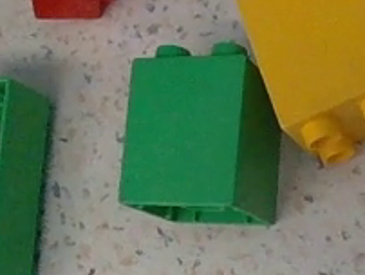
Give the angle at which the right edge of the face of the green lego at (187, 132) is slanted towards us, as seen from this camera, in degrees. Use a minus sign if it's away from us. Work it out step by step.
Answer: Normal (right, down, forward): [-0.42, -0.26, -0.87]
Result: 26
